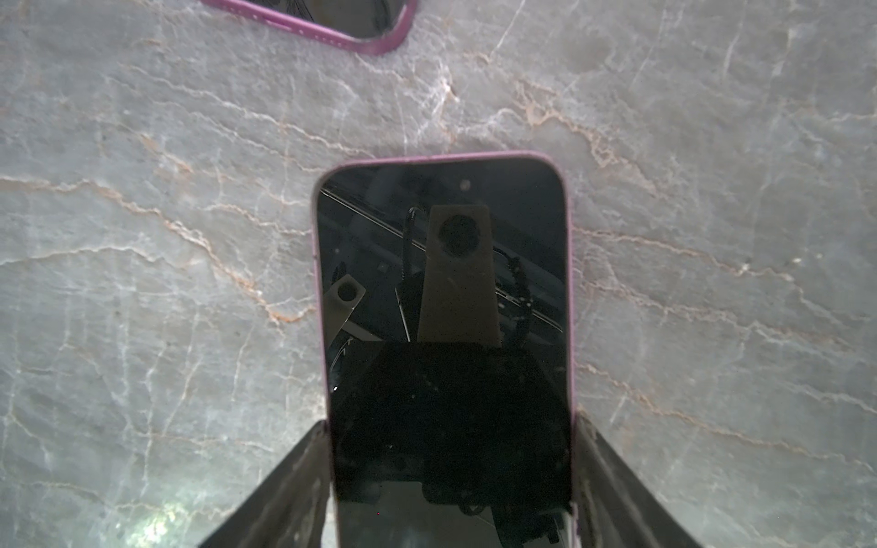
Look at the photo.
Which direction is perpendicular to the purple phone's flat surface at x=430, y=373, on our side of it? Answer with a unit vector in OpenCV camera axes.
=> (-0.05, 0.06, -1.00)
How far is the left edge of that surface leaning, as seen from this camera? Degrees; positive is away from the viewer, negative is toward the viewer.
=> 4
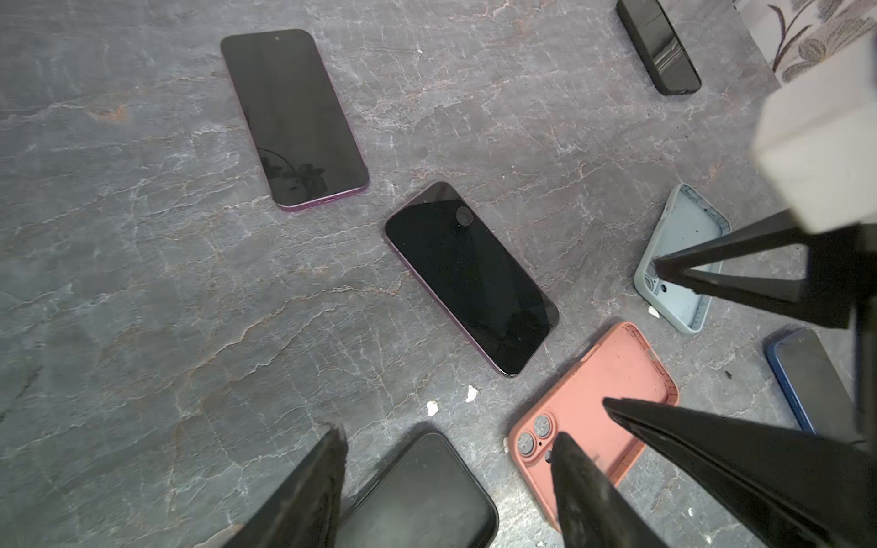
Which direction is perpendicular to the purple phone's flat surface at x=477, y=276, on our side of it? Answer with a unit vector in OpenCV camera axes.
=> (0.22, -0.27, -0.94)
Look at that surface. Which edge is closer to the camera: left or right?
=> The left edge.
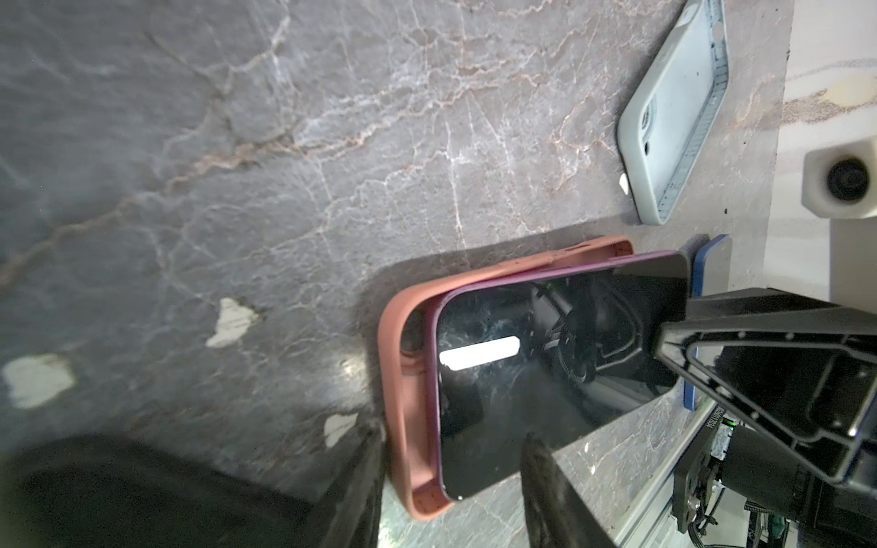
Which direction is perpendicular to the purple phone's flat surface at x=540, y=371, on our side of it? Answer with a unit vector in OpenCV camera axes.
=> (0.45, 0.14, -0.88)
